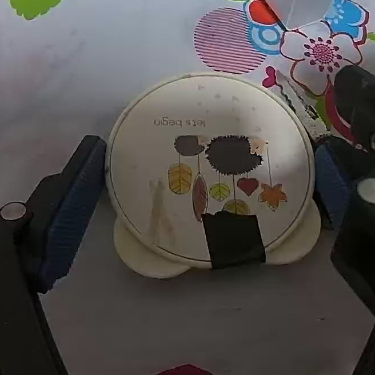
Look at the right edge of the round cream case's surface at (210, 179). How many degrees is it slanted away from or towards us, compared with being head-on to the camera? away by 5 degrees
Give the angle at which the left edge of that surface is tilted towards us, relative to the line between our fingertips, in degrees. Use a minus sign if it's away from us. 4
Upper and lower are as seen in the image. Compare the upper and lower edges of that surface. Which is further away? upper
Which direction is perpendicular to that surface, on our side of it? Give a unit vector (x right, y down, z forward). x=0.03, y=-0.26, z=-0.97
